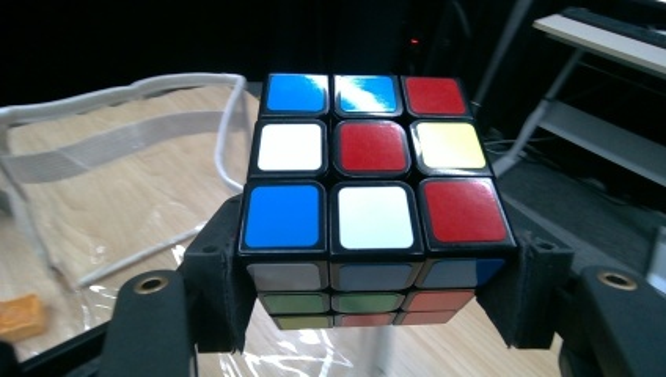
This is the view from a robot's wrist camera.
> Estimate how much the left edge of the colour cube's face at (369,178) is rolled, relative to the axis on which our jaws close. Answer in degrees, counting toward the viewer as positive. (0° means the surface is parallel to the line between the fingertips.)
1
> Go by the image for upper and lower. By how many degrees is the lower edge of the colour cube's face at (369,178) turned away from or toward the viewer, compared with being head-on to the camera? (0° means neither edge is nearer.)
34° toward.
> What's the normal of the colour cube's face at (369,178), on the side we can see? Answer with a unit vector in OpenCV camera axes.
[0.02, -0.53, -0.84]
